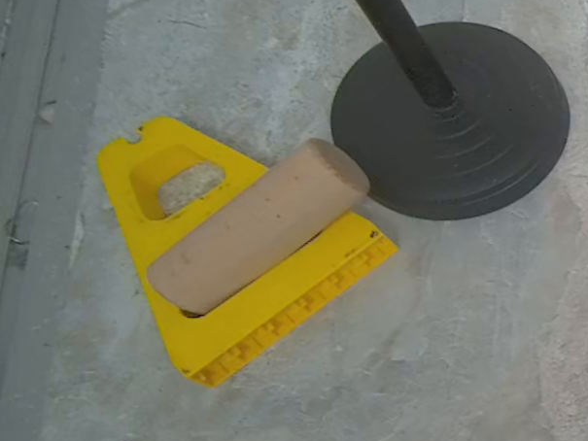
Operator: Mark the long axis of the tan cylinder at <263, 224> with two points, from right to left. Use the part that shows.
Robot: <347, 155> and <168, 301>
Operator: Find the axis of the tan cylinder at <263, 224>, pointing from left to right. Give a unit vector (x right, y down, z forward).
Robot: [0.64, -0.67, -0.38]
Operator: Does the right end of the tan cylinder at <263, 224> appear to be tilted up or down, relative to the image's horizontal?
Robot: Up
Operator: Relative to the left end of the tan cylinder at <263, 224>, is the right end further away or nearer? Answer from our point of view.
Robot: Nearer
